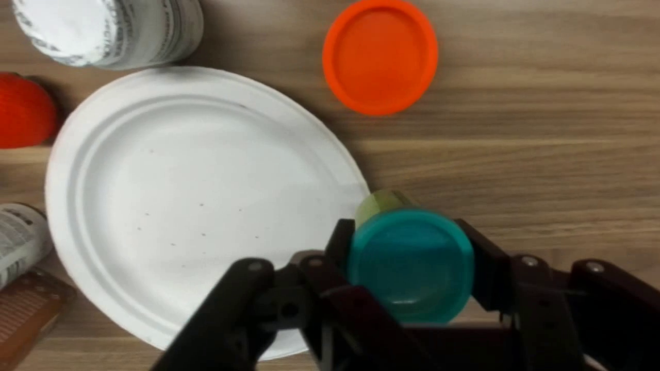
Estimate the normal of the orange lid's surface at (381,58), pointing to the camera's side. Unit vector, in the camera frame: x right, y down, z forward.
x=-0.07, y=0.37, z=-0.93
